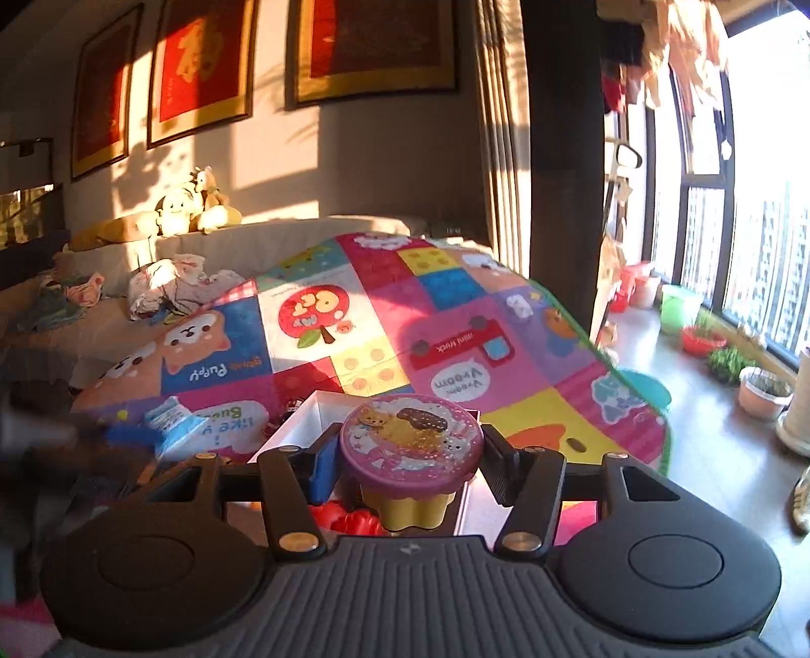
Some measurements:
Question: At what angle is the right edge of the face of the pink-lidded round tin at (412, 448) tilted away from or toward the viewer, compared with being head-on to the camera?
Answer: 0°.

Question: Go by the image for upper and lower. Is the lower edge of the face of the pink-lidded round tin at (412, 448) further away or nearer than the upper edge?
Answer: Nearer.

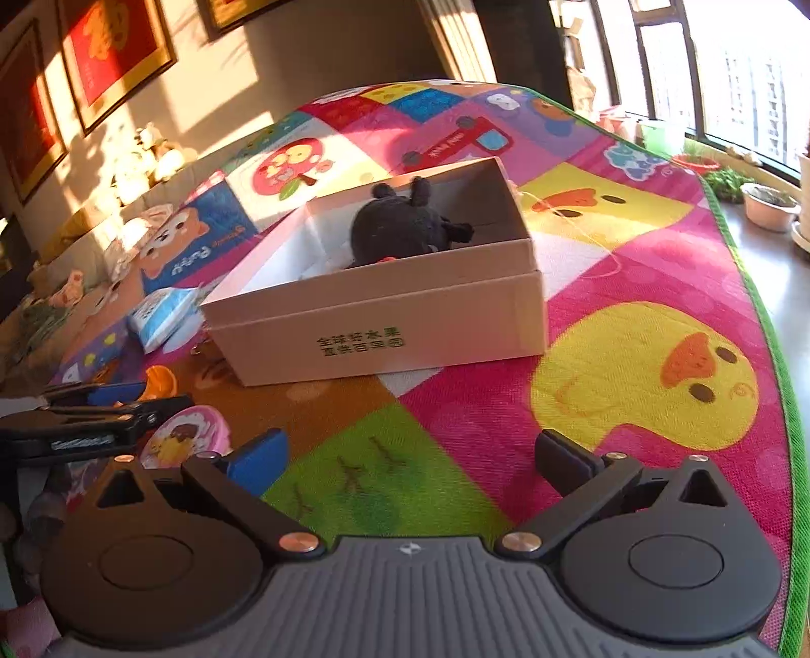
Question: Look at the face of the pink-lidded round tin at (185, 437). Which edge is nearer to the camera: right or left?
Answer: Right.

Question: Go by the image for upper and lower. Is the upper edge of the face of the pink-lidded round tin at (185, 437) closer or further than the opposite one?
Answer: Further.

